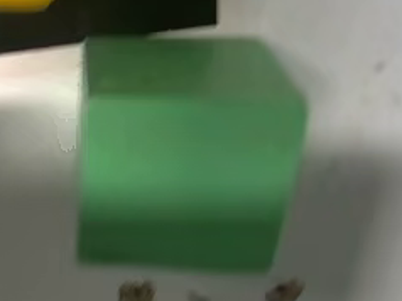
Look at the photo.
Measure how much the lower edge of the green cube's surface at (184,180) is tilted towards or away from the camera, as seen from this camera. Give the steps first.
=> Normal (right, down, forward): (0.16, 0.40, -0.90)
Result: Away by 26 degrees
